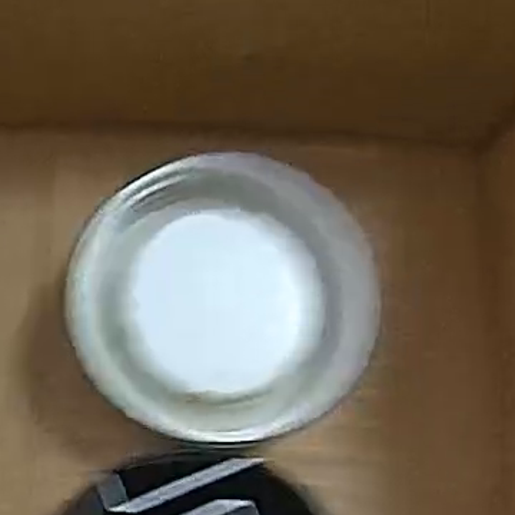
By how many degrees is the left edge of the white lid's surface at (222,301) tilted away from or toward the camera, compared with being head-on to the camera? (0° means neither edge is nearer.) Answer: Toward by 7°.
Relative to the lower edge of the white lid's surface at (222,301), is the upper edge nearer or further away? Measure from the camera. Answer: Further away.
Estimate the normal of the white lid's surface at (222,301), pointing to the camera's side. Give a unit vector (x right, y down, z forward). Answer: x=0.15, y=-0.28, z=-0.95
